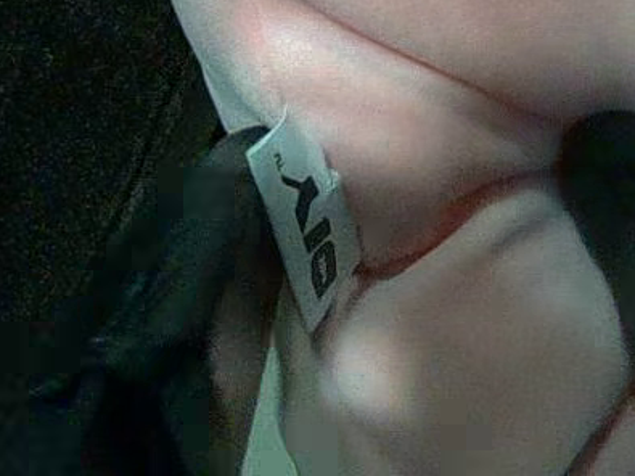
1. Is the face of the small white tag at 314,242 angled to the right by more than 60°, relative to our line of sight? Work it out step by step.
Normal (right, down, forward): (0.67, 0.30, -0.68)
Result: no
